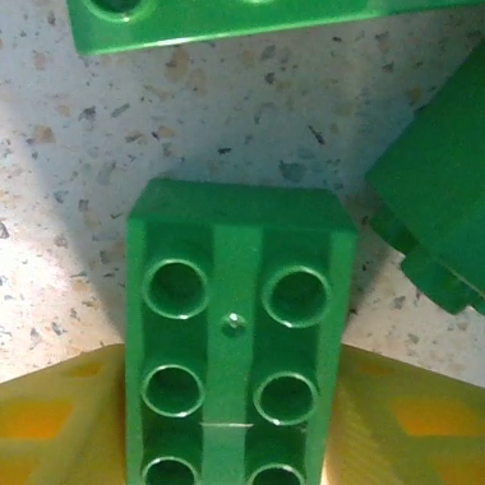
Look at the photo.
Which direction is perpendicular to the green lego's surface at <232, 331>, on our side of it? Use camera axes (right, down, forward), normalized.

x=-0.01, y=0.39, z=-0.92

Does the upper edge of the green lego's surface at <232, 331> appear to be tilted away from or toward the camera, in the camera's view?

toward the camera

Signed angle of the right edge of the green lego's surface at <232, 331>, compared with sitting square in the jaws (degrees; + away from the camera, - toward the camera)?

-3

